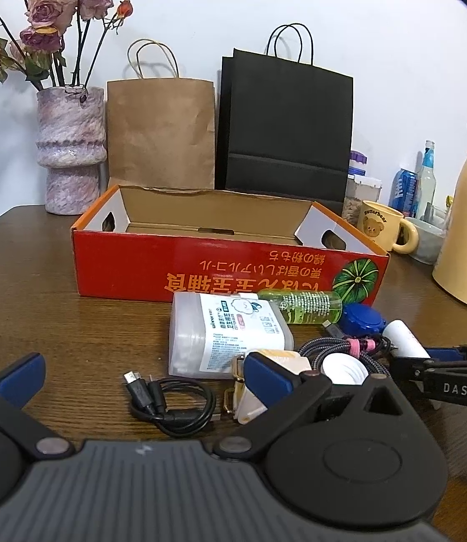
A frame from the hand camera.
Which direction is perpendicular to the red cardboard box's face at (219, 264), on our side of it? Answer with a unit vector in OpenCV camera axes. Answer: x=0.15, y=0.48, z=-0.86
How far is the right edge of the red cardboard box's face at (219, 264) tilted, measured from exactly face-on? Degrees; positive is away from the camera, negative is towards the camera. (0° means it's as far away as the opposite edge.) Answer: 7
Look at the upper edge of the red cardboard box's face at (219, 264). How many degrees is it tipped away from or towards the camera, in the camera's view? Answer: 28° towards the camera
